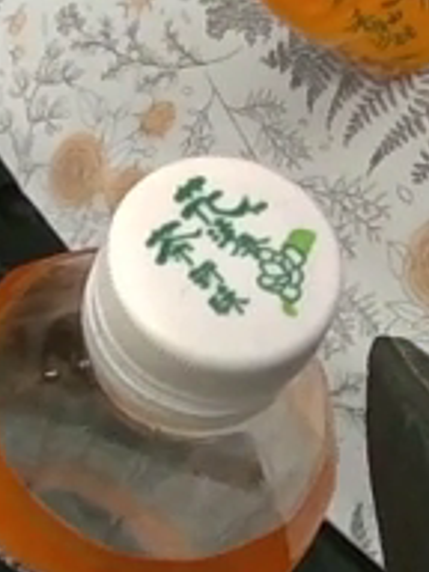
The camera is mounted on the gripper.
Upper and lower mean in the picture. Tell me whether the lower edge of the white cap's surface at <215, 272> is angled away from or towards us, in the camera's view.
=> Towards us.
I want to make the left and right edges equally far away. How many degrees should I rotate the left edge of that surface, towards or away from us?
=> Turn it 5 degrees away from us.
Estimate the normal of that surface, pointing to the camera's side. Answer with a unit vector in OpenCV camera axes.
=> x=0.08, y=-0.49, z=-0.87
